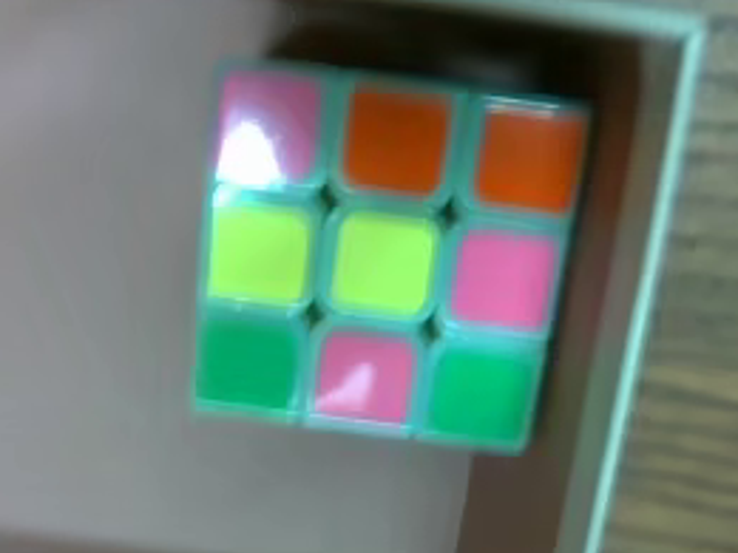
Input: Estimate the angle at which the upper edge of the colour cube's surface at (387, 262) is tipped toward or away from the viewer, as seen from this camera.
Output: toward the viewer by 12 deg
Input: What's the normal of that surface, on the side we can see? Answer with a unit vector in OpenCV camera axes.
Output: x=-0.02, y=0.22, z=-0.98
